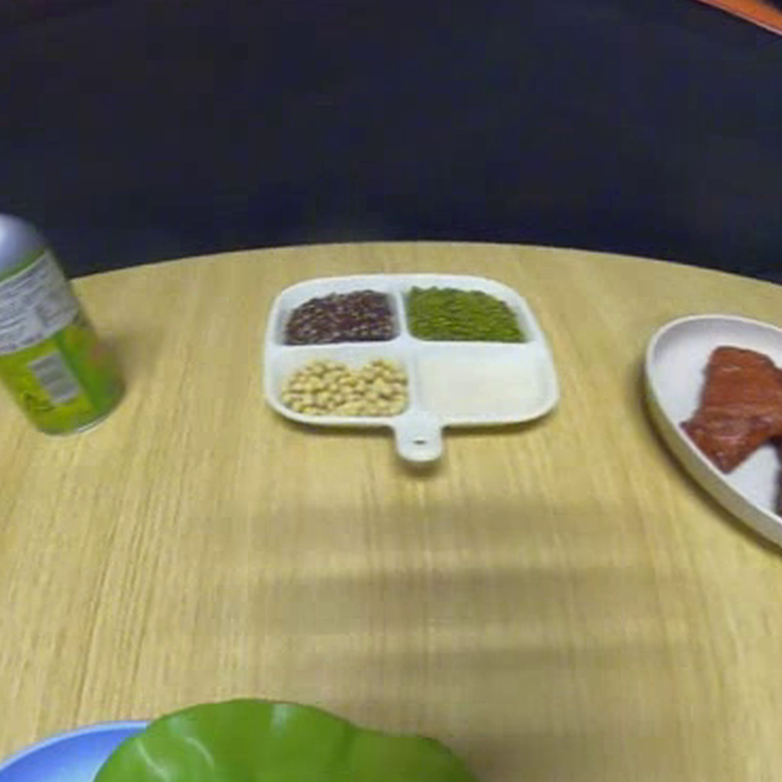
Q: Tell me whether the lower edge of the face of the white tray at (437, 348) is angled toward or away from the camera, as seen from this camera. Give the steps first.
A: Normal (right, down, forward): x=-0.04, y=-0.76, z=-0.65
Result: toward the camera
